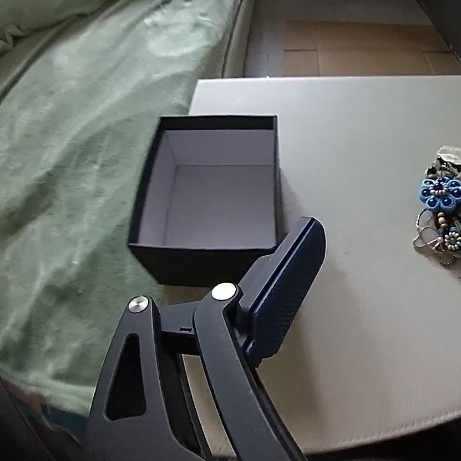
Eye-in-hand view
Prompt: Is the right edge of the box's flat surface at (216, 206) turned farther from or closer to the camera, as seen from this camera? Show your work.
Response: Normal (right, down, forward): (-0.22, -0.48, -0.85)
Result: Closer.

